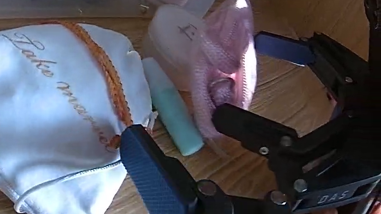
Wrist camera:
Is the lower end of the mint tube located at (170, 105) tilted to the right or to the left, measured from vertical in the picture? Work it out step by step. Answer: Ends: lower (193, 154); upper (144, 57)
Result: Right
